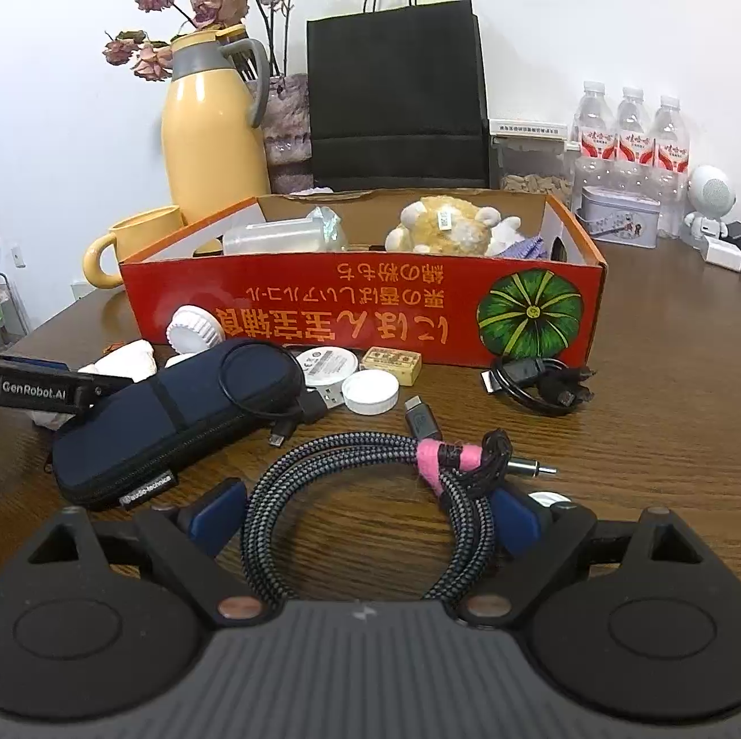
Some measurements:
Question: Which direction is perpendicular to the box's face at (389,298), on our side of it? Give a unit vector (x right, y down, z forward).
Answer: (-0.25, 0.57, -0.78)

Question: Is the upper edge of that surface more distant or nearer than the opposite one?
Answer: nearer

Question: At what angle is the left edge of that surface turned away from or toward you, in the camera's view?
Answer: away by 14°

